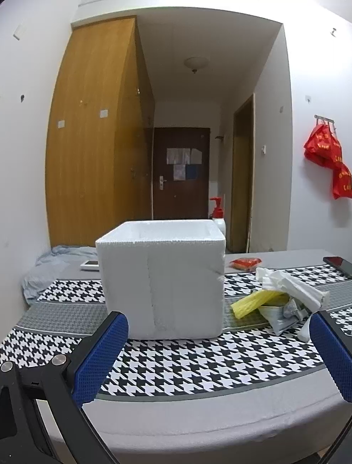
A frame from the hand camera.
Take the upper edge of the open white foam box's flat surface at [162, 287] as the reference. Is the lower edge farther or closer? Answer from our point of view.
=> farther
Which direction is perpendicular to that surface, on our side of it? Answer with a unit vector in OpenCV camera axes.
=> x=-0.03, y=0.20, z=-0.98
